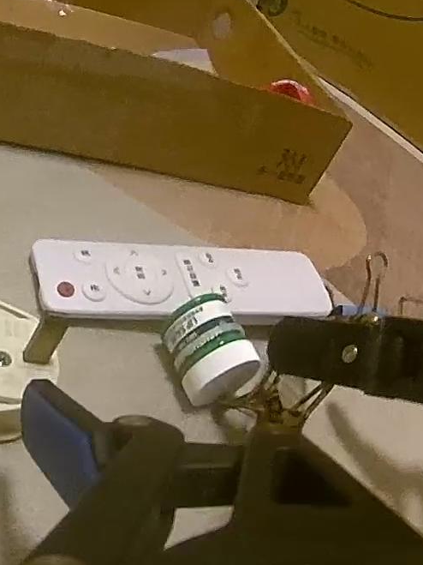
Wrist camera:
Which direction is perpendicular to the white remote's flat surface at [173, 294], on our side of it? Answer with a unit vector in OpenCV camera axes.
x=0.43, y=-0.61, z=-0.66
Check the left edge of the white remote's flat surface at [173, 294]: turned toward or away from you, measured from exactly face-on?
toward me
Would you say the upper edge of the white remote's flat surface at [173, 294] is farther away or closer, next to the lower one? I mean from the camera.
farther away
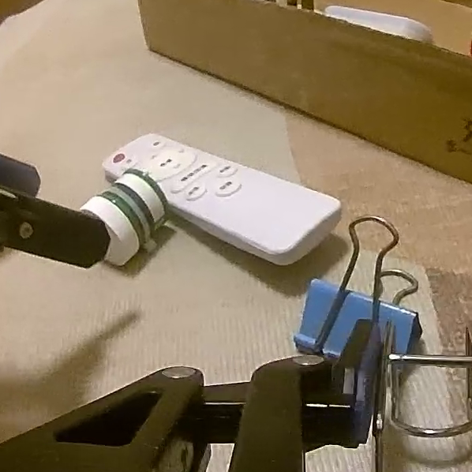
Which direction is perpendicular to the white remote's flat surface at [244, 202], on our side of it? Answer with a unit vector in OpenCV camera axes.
x=-0.27, y=-0.75, z=-0.60
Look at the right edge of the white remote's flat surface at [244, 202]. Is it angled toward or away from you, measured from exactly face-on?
toward me
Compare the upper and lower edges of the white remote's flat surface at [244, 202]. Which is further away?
the upper edge
